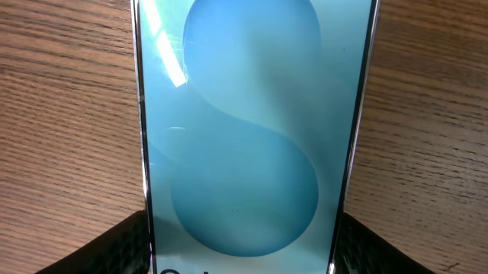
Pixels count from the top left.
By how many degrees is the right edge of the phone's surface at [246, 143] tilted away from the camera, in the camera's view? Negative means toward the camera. 1
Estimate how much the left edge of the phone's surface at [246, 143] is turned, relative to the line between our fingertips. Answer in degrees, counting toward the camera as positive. 0
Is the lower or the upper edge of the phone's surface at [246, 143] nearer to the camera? Upper.
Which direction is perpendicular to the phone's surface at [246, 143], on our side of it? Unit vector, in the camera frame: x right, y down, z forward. x=0.00, y=0.26, z=-0.97
